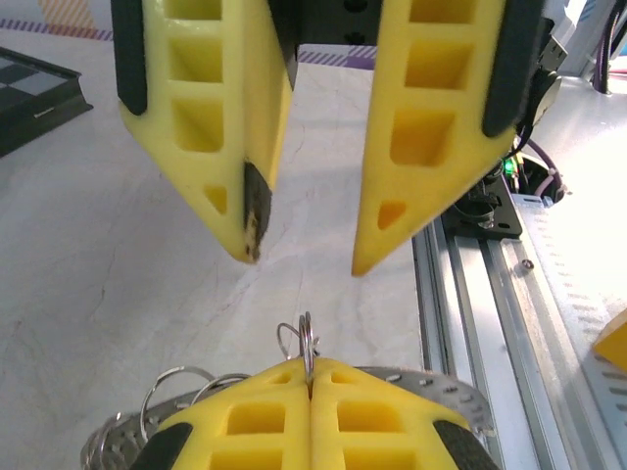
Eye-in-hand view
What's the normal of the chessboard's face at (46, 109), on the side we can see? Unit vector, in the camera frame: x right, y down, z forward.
x=0.91, y=0.35, z=-0.21

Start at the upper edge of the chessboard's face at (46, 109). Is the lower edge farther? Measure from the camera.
yes

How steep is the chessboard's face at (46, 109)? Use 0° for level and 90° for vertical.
89 degrees

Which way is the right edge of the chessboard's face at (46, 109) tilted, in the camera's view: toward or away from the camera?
away

